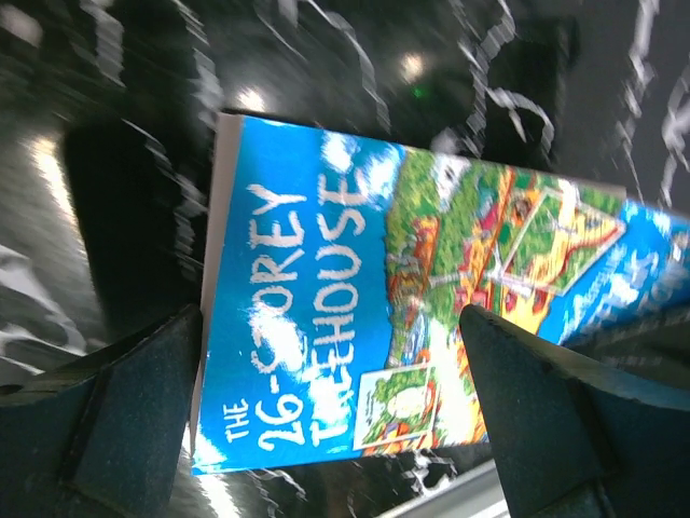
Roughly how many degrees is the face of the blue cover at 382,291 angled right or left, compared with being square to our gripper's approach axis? 23° right
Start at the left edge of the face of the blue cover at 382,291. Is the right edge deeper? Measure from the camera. Yes
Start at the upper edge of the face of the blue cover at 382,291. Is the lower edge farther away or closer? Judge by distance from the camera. Farther away
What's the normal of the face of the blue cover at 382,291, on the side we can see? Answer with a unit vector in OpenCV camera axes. (0.34, 0.33, -0.88)
